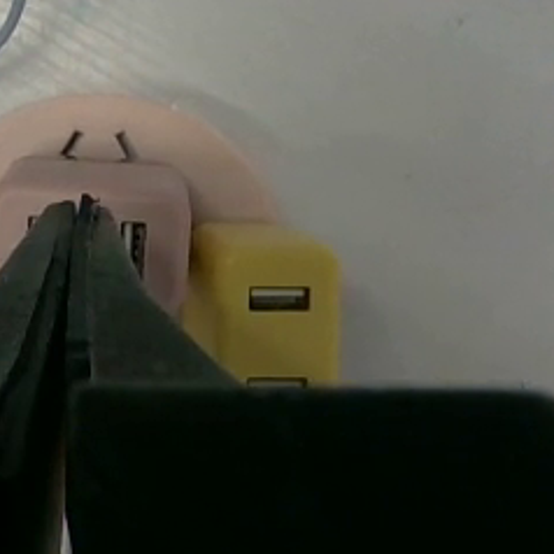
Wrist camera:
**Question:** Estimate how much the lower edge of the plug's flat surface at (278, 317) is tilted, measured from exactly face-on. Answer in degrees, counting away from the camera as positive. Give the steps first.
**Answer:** Normal (right, down, forward): (0.21, 0.13, -0.97)
Result: 10

